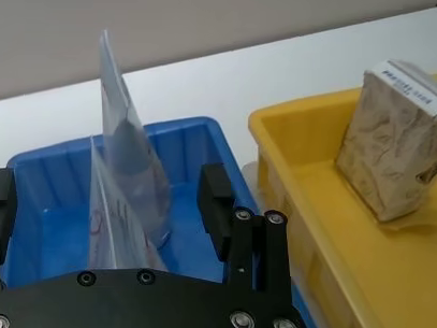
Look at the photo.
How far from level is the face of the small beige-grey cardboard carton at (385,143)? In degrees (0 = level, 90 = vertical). 89 degrees.
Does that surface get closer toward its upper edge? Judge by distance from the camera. Yes.
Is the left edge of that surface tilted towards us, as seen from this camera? No.
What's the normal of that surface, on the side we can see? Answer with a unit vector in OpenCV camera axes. [-0.94, 0.21, -0.26]
